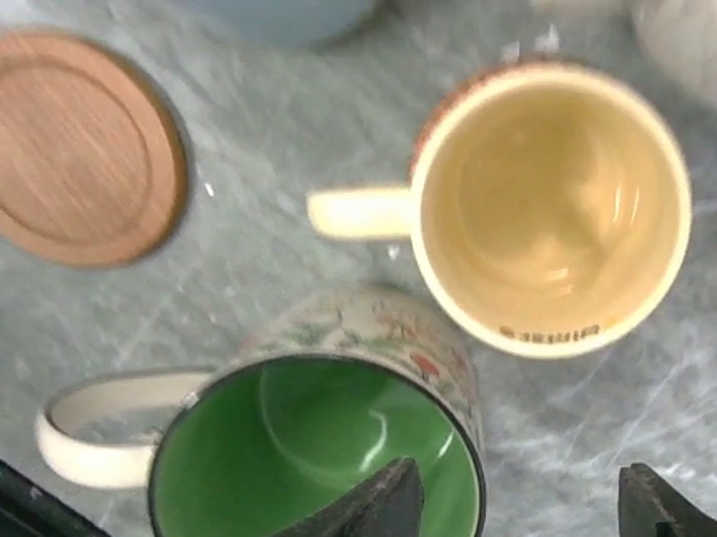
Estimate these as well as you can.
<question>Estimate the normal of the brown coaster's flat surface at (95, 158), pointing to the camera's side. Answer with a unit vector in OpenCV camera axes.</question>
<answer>(-0.23, 0.19, -0.96)</answer>
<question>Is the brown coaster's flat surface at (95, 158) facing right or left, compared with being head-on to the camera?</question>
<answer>Left</answer>
